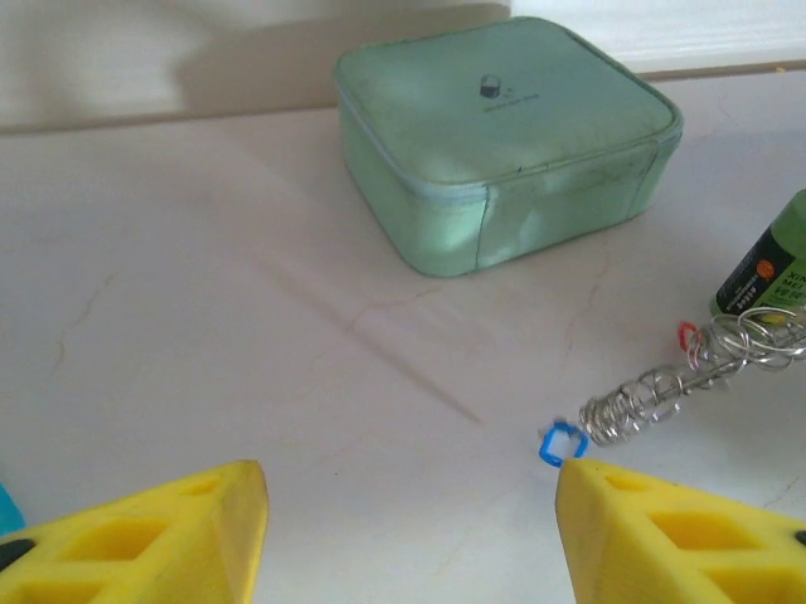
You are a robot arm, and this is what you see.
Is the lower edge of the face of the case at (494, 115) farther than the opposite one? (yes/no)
no
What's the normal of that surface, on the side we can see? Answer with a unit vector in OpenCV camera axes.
(0.02, -0.61, -0.79)
